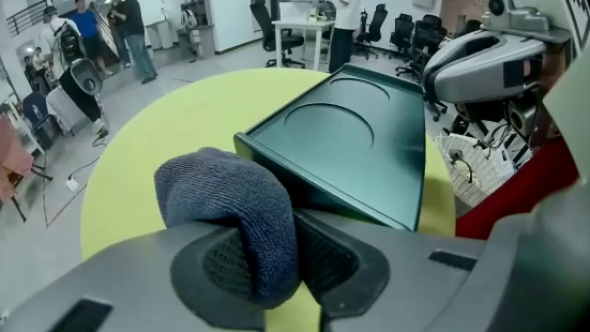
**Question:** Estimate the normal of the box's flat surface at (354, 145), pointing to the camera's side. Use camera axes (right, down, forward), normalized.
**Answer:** (0.06, -0.61, -0.79)

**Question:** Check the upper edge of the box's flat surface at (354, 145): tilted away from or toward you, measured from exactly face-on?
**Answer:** away

